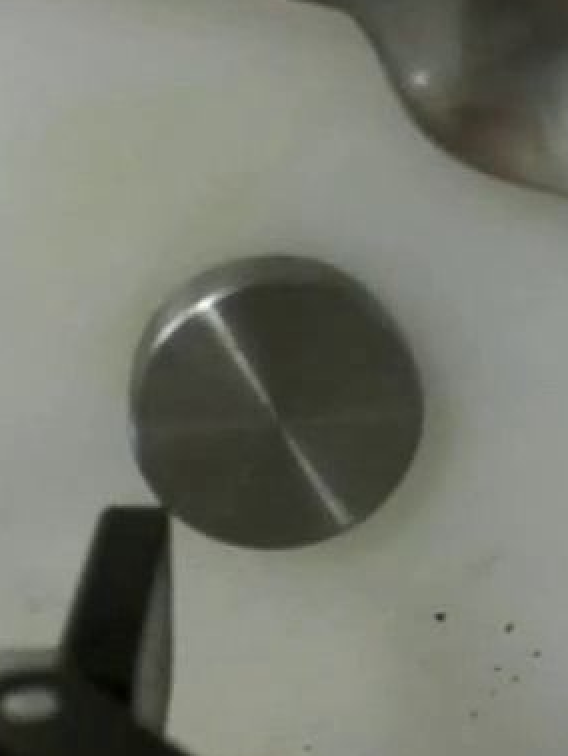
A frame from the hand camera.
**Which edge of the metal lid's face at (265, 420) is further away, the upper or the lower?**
lower

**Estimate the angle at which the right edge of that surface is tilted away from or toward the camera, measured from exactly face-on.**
3° away

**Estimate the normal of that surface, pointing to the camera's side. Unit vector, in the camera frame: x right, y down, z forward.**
[0.07, 0.18, -0.98]

